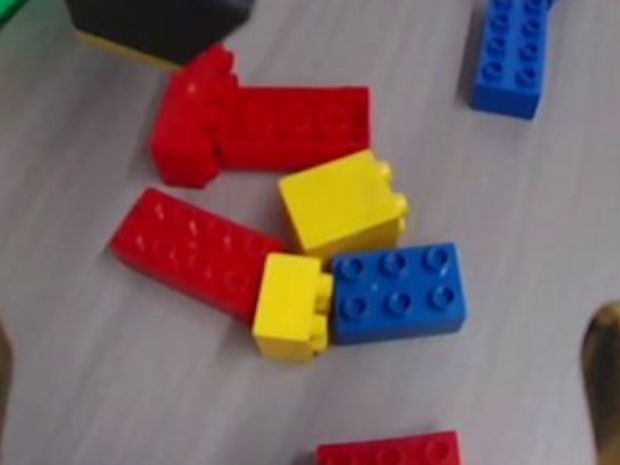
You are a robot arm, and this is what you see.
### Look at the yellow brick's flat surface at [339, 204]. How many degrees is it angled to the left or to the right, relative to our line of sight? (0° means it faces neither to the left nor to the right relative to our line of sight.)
left by 2°

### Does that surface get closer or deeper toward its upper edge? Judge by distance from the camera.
deeper

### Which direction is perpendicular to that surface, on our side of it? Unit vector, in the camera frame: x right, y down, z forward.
(-0.06, -0.42, -0.91)

